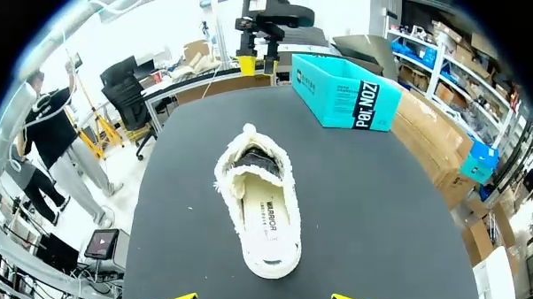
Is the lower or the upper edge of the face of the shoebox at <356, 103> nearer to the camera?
The upper edge.
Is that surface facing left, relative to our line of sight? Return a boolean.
False
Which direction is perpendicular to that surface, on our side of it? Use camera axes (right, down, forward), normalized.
[0.13, 0.61, -0.78]
